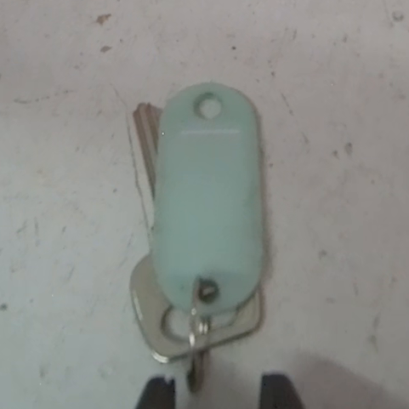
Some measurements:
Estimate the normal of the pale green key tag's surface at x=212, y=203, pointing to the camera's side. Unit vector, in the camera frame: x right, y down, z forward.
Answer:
x=-0.10, y=-0.37, z=-0.92
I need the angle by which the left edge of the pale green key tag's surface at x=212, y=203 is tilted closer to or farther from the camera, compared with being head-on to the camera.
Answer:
5° farther
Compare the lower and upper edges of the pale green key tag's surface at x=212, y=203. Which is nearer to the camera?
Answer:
Lower
